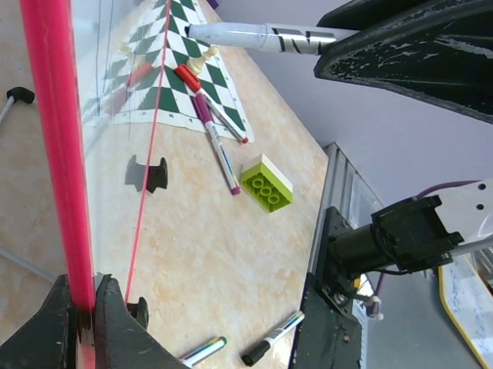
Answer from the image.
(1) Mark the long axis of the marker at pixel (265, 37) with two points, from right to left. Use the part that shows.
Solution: (354, 45) and (184, 31)
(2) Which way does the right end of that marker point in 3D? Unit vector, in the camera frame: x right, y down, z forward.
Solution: [0.95, 0.12, 0.28]
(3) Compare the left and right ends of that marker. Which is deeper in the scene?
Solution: the right end
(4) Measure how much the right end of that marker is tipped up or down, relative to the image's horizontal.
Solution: down by 5°
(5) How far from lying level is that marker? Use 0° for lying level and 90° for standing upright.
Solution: 35°
